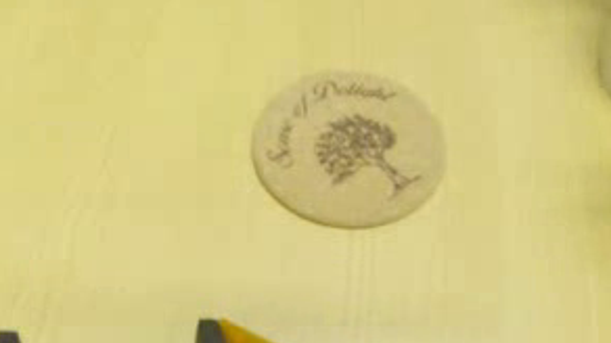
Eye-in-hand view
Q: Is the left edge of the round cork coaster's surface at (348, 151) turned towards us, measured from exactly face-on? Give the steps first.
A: Normal (right, down, forward): x=0.08, y=-0.52, z=-0.85
Result: yes
